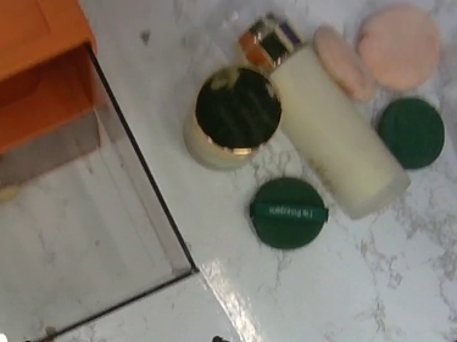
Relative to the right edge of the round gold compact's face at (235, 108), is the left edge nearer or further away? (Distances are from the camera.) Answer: nearer
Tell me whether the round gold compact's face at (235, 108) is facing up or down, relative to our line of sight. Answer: up
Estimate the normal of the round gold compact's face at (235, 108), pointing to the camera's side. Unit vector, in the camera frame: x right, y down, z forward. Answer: (0.21, -0.27, -0.94)
